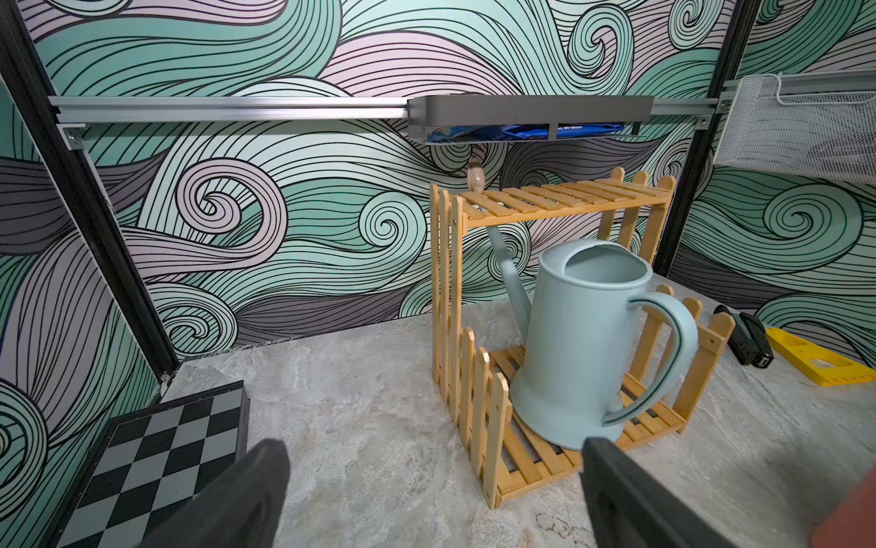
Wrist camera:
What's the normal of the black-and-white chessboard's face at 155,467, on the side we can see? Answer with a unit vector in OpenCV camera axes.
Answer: (-0.01, -0.90, -0.43)
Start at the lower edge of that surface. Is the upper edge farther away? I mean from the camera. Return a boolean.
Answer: True
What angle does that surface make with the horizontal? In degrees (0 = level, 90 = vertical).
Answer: 0°.
